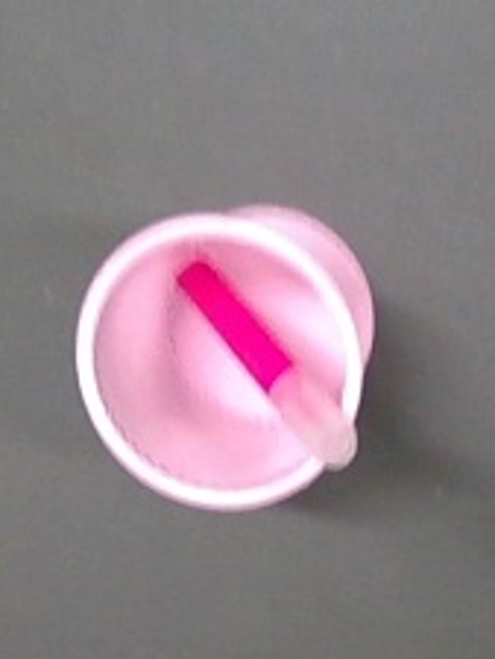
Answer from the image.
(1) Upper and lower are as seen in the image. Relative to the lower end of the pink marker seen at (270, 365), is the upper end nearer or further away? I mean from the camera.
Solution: Further away
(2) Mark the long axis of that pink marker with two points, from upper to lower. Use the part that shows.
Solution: (186, 266) and (351, 460)
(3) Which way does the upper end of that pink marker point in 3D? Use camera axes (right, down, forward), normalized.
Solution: (-0.42, -0.48, 0.77)
